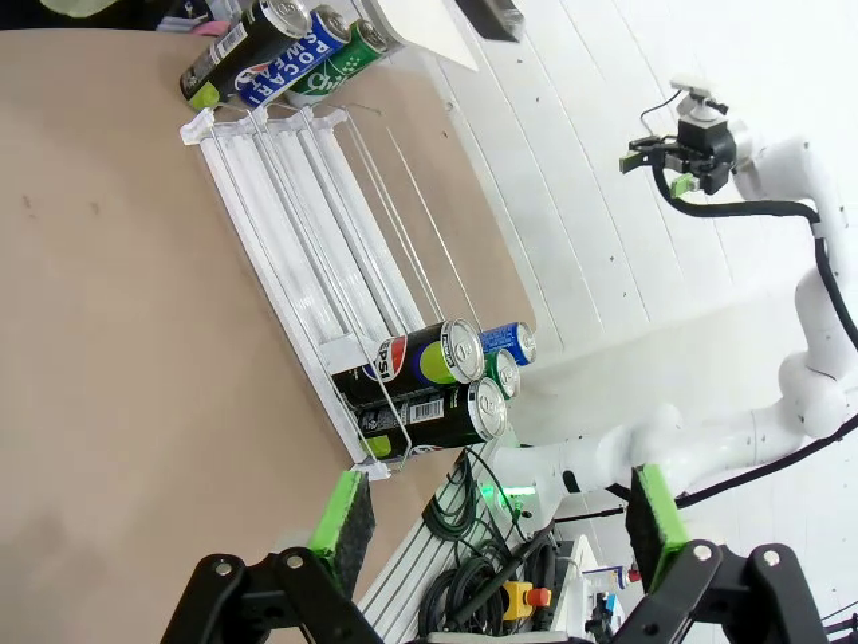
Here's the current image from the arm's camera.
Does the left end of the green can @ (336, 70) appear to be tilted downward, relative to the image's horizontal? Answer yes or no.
Yes.
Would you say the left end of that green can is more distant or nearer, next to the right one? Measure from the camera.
More distant.
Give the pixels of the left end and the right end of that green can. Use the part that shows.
(294, 106) and (381, 34)
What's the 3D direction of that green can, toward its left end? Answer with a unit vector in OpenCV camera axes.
(-0.77, 0.31, 0.55)
